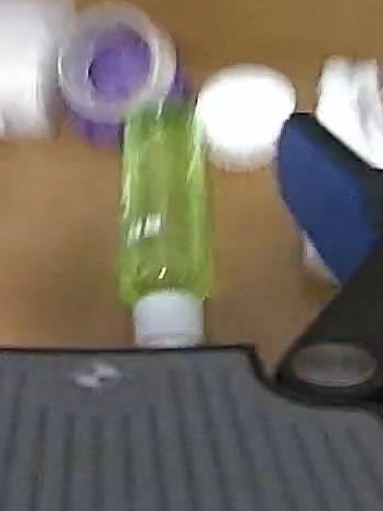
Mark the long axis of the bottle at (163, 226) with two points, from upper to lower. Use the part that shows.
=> (166, 103) and (159, 347)
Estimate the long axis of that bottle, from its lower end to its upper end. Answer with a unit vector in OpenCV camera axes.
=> [0.00, -0.81, 0.58]
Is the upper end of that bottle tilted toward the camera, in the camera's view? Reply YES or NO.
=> NO
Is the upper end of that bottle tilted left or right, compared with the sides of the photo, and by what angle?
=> 2 degrees right.
